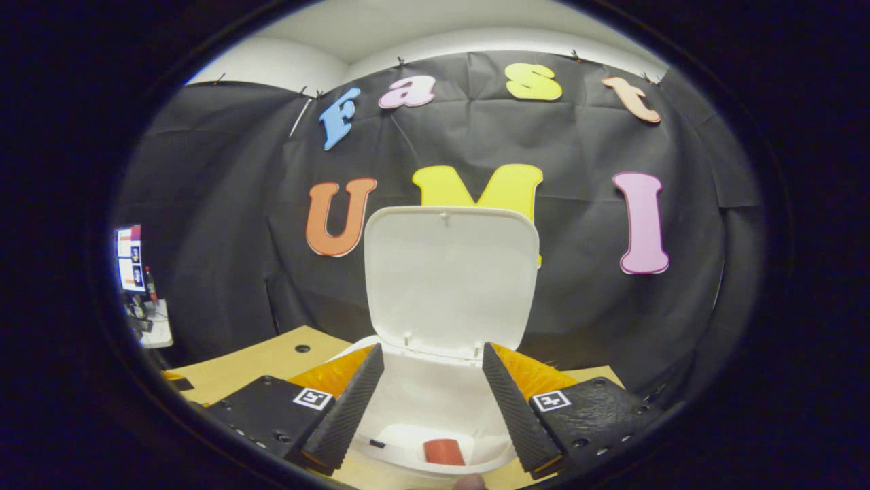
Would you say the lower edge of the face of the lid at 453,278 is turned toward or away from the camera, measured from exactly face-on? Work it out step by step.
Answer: Normal (right, down, forward): x=-0.28, y=0.15, z=-0.95
Result: Away from the camera.
